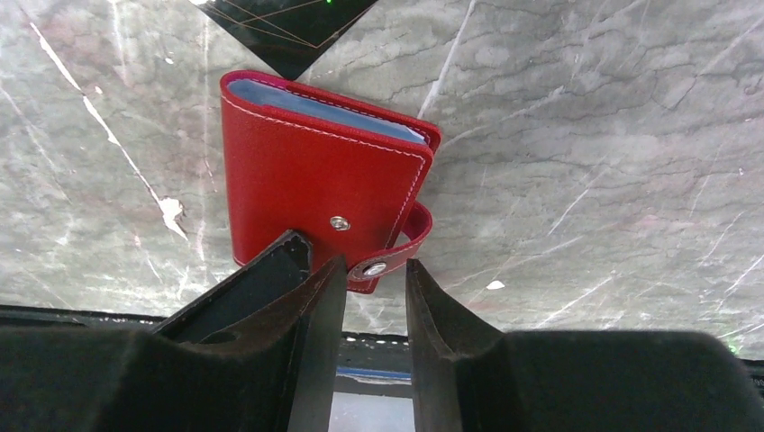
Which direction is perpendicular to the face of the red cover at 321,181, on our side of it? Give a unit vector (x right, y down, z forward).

[-0.12, 0.76, -0.63]

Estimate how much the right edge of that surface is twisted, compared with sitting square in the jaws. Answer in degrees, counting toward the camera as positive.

6

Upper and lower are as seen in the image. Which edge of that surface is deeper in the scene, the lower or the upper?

The lower edge.

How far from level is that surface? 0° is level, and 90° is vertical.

2°.

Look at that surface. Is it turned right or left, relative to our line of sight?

Left.

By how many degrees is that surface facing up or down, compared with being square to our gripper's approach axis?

0°.

